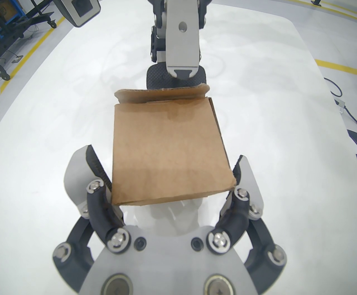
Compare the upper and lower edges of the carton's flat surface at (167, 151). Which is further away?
Upper.

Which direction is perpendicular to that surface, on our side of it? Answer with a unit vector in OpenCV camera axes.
[0.06, -0.38, -0.92]

